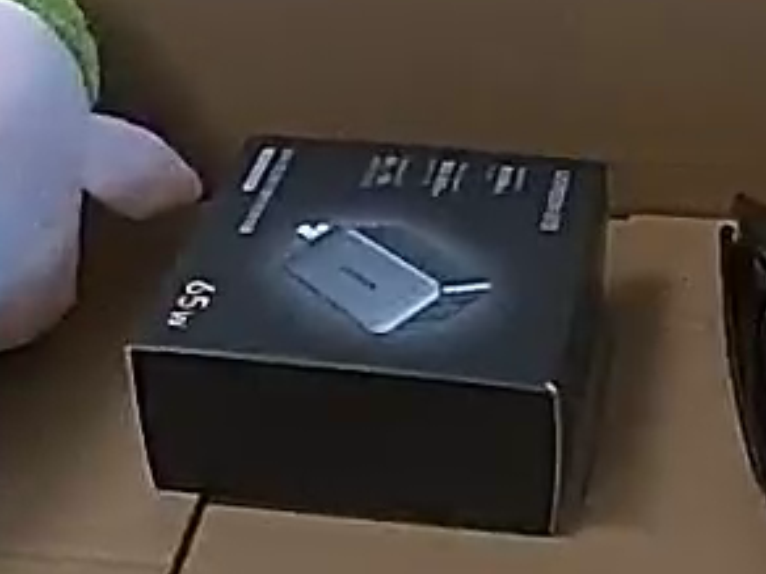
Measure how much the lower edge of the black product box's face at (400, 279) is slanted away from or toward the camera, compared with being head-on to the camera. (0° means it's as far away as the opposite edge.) toward by 55°
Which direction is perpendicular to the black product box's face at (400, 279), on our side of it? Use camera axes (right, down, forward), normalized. (-0.05, -0.82, -0.58)
